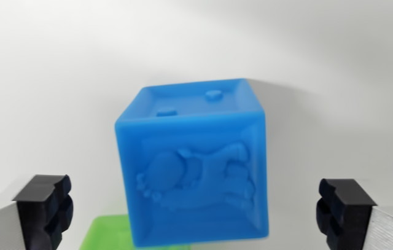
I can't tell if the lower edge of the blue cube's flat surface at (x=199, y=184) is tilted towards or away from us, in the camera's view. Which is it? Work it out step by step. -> Normal (right, down, forward): (-0.06, 0.28, -0.96)
Result: Away from us.
